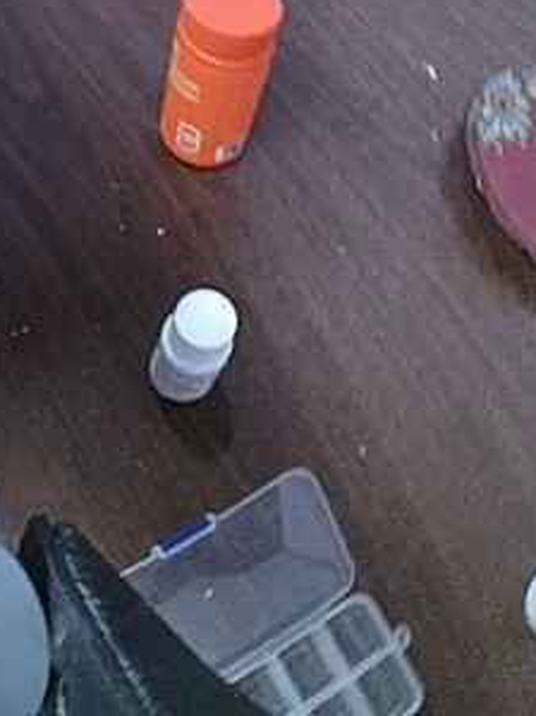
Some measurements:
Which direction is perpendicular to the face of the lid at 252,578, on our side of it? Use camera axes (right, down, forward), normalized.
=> x=0.26, y=-0.40, z=-0.88
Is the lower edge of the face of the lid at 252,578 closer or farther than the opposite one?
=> Closer.
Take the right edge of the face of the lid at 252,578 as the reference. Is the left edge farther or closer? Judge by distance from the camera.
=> Closer.
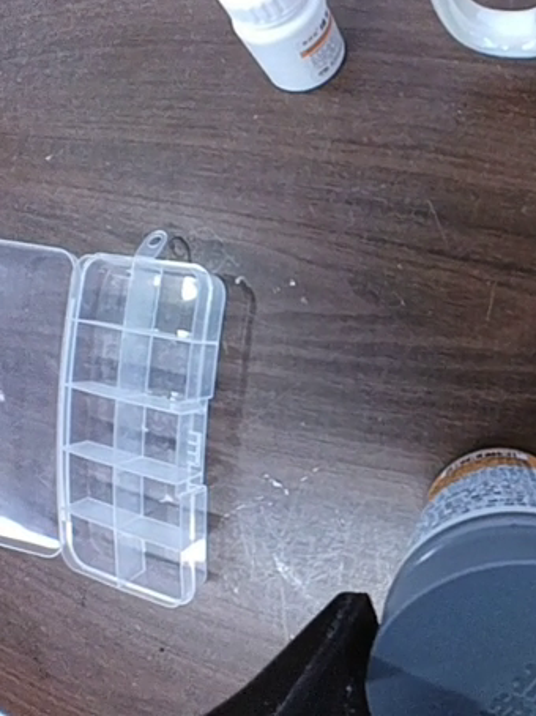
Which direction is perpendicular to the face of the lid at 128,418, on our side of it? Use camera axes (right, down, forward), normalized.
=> x=-0.40, y=-0.01, z=-0.92
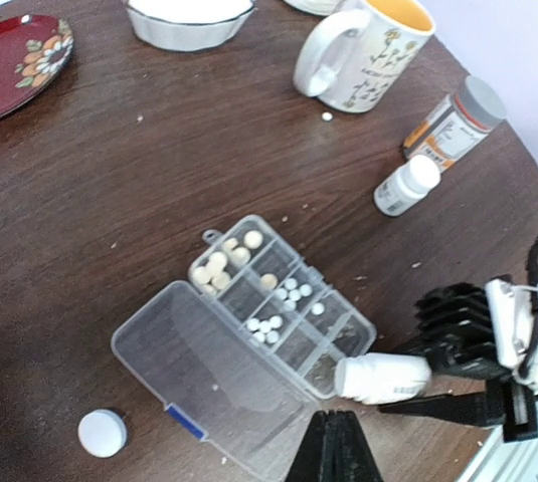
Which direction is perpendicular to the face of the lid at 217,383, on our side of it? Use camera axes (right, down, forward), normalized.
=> x=0.24, y=-0.35, z=-0.91
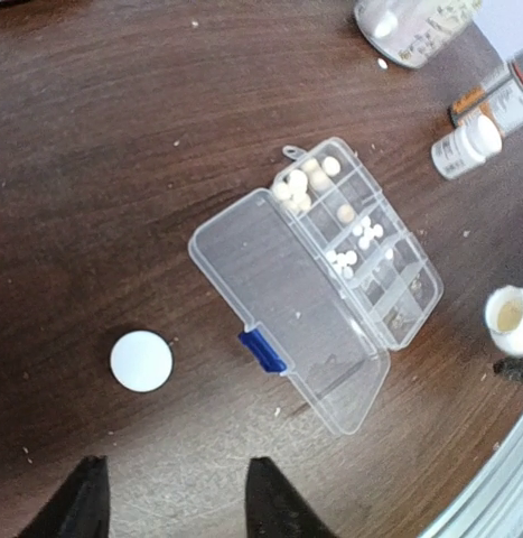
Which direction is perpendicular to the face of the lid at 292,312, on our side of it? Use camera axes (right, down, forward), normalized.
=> x=0.39, y=-0.21, z=-0.90
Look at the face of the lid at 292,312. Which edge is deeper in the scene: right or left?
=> The right edge.
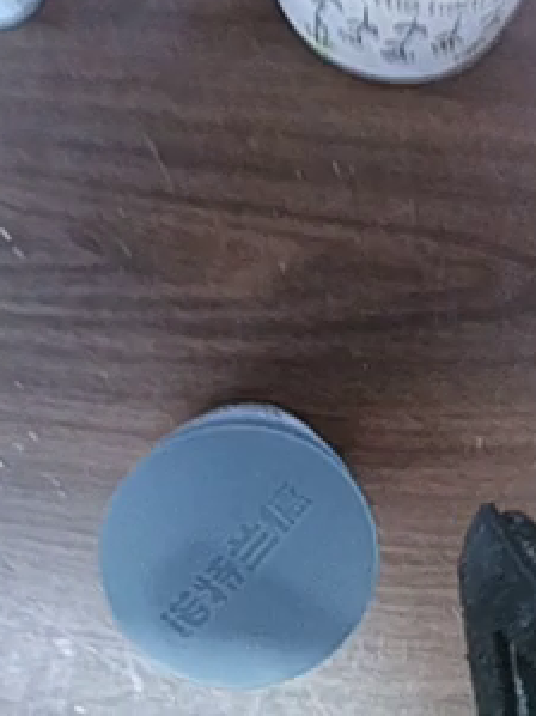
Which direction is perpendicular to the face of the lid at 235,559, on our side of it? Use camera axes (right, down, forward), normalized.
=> x=-0.03, y=-0.05, z=-1.00
